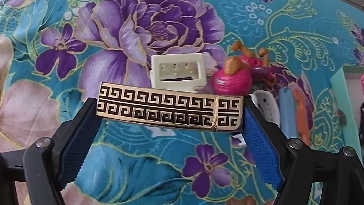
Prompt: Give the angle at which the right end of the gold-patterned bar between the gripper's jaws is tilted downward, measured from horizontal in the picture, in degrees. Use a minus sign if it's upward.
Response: 8

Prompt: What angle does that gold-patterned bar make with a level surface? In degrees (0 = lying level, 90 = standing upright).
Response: 3°

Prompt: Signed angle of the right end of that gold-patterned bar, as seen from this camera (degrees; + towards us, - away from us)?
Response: 0

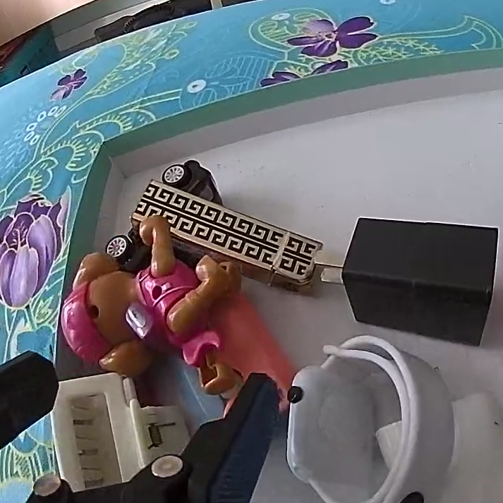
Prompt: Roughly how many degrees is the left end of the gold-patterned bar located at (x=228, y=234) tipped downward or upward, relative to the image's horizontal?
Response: 26° up

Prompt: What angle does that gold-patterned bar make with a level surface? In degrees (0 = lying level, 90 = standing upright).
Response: 26°

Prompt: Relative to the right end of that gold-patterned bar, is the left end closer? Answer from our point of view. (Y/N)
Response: N

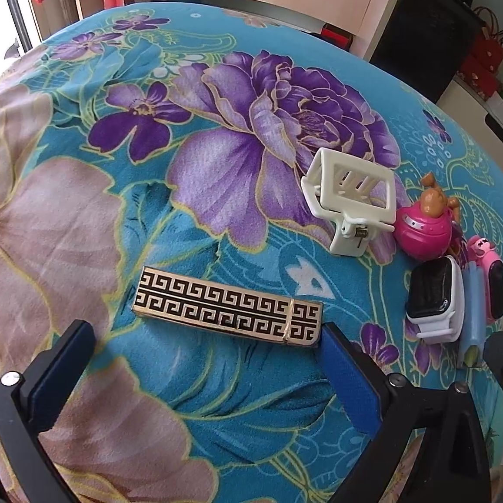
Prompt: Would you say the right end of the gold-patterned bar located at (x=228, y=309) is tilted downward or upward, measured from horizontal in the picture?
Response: down

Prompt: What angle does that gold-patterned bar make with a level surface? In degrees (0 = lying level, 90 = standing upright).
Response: 2°

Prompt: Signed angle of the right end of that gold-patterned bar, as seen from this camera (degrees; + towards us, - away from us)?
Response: -6

